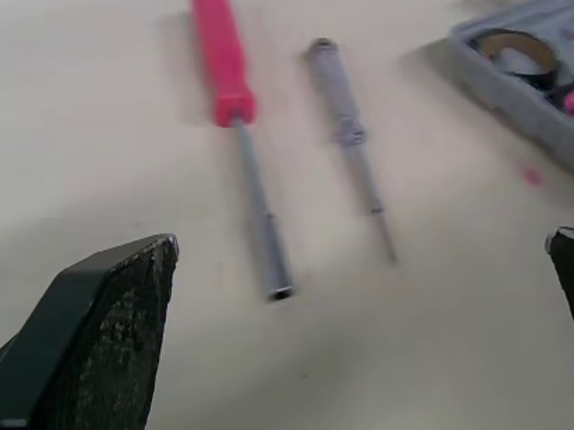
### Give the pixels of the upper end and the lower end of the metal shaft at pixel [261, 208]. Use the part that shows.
[240, 118] and [282, 298]

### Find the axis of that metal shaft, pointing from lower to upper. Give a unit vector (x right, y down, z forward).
x=-0.21, y=-0.79, z=0.58

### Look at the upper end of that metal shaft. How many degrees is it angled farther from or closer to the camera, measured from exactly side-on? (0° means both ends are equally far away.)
farther by 38 degrees

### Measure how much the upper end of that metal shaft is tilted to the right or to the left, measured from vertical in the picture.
left by 13 degrees

